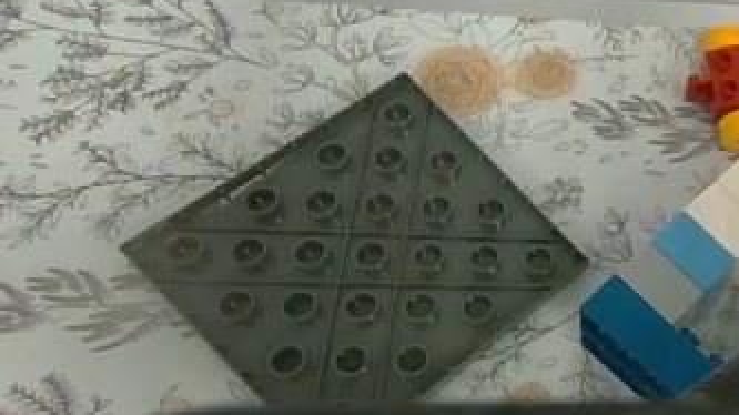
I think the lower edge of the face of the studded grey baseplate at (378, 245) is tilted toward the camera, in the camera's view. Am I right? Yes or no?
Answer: yes
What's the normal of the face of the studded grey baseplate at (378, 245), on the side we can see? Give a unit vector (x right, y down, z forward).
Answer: x=-0.19, y=-0.33, z=-0.92
